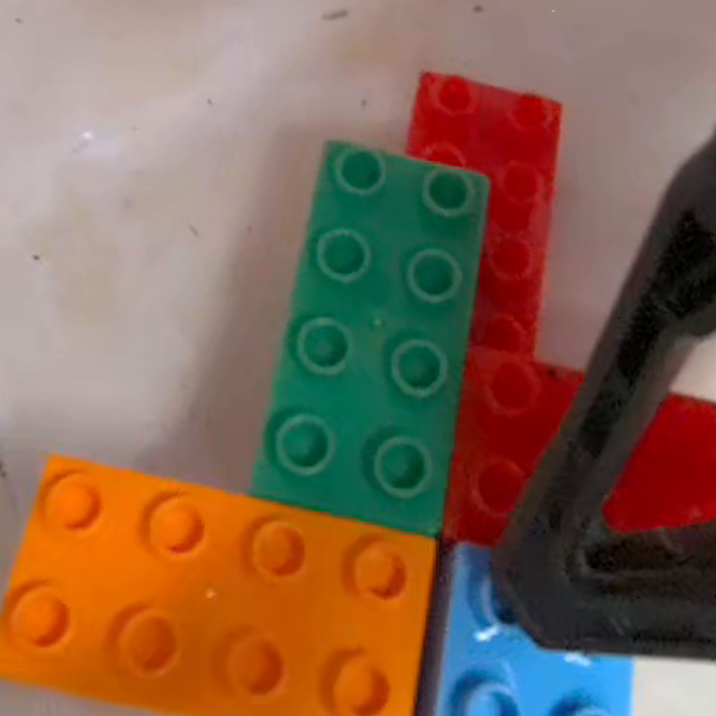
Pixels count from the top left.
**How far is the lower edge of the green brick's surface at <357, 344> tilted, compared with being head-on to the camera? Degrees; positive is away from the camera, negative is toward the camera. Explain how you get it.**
Normal (right, down, forward): x=0.01, y=-0.34, z=-0.94
Result: -21

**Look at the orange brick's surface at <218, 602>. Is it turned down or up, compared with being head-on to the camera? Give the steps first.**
Normal (right, down, forward): x=0.02, y=-0.35, z=-0.94
Result: Up

